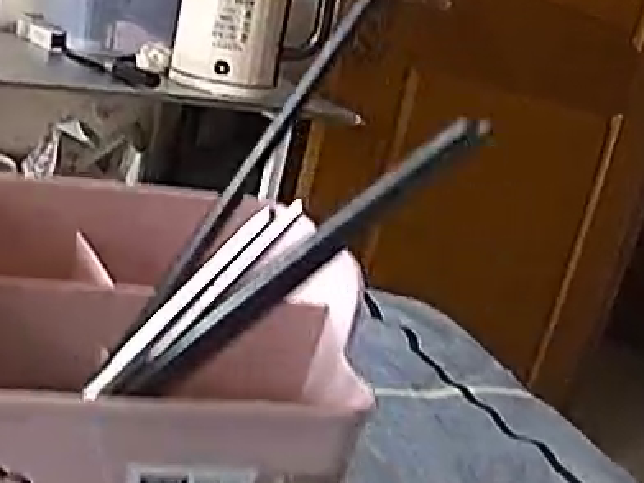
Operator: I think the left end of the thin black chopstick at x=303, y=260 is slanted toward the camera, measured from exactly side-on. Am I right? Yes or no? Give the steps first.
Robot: Ends: left x=125, y=404; right x=481, y=119
Axis, right to left (right, down, forward): [-0.76, 0.61, 0.22]
Result: No
